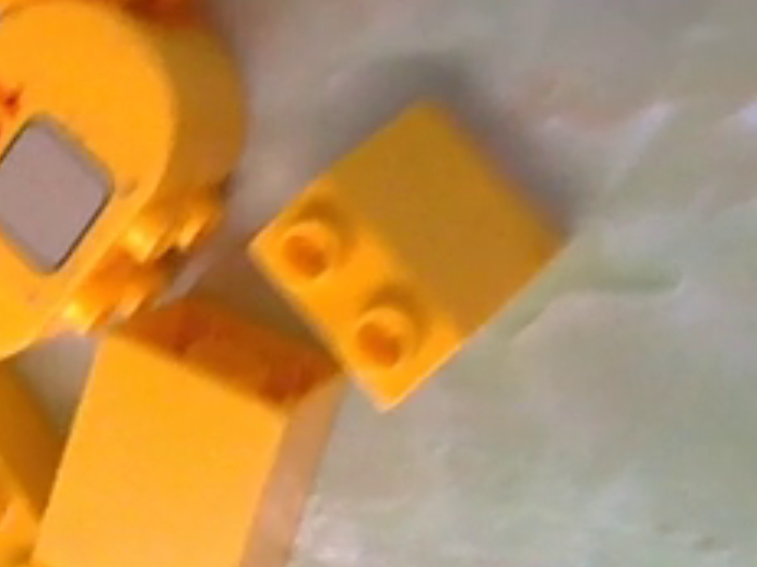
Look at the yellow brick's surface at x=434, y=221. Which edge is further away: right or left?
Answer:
right
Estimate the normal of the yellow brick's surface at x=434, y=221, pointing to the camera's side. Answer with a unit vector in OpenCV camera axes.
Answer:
x=0.36, y=-0.38, z=-0.85
